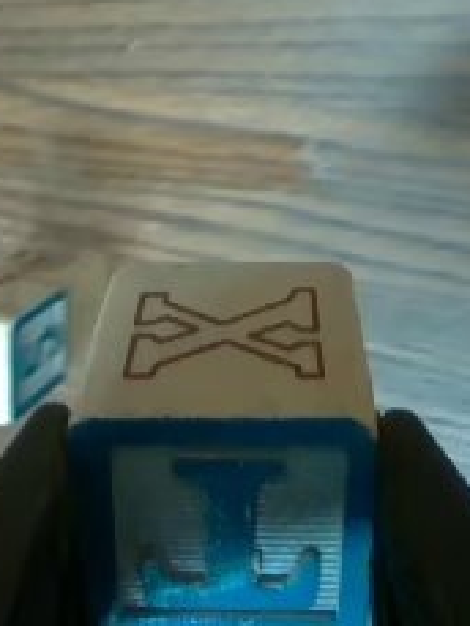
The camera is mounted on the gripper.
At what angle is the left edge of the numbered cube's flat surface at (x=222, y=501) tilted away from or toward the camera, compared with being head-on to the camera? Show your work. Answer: Normal (right, down, forward): [-0.05, 0.36, -0.93]
Result: 4 degrees away.
